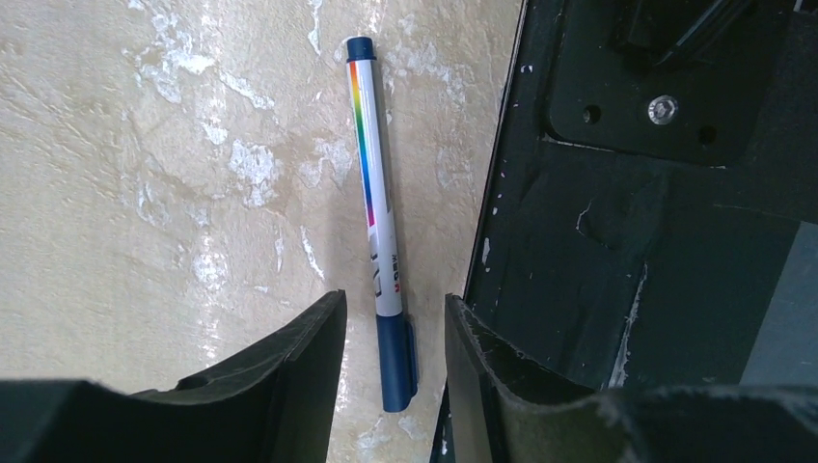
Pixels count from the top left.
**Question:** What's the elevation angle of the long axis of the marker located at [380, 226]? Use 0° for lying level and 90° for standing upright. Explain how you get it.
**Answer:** Ends: upper [358, 37]; lower [402, 411]
Axis, lower to upper (right, down, forward): x=-0.10, y=-0.98, z=-0.18
Up: x=-0.05, y=0.20, z=-0.98
Result: 0°

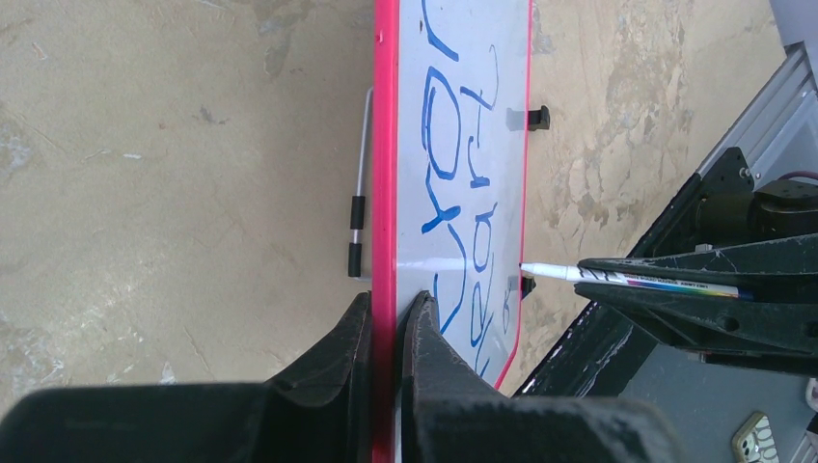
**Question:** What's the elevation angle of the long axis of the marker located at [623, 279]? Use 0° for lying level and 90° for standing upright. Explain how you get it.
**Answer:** Ends: left [520, 267]; right [751, 294]
Axis, right to left (right, down, forward): x=-0.91, y=-0.09, z=0.42
Up: x=0.39, y=0.08, z=-0.92
Result: 48°

